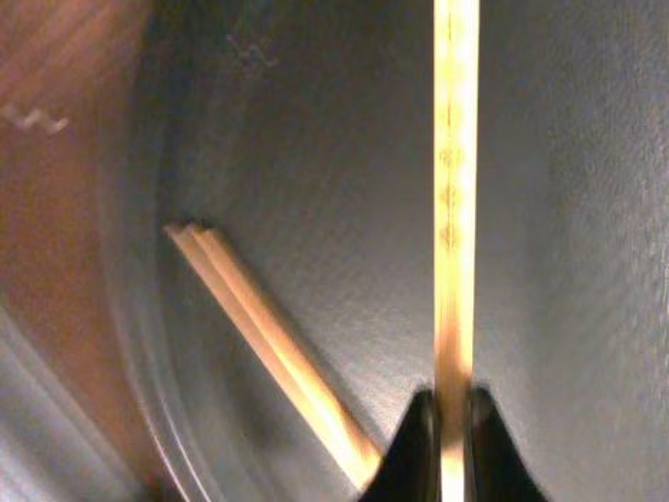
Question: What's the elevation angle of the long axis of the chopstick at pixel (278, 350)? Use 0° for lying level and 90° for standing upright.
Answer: 0°.

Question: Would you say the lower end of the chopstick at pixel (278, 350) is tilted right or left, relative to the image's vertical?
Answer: Right.

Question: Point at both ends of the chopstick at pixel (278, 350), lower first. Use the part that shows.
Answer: (372, 481) and (184, 217)

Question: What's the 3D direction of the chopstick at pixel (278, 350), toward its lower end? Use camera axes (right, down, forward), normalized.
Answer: [0.53, 0.84, 0.04]

